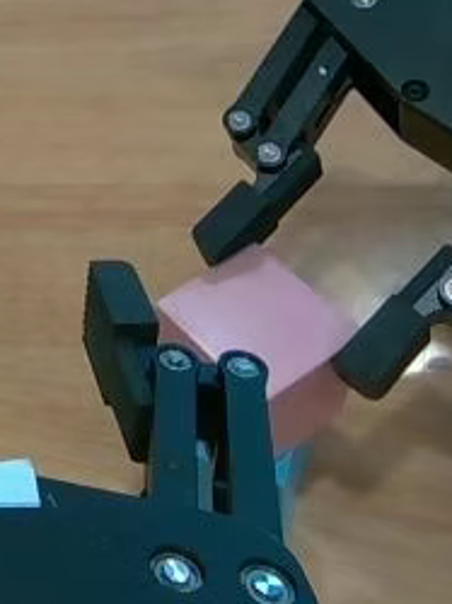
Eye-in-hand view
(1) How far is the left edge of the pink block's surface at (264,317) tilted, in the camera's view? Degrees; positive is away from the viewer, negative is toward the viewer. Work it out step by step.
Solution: Normal (right, down, forward): (0.07, -0.57, -0.82)
Result: -7
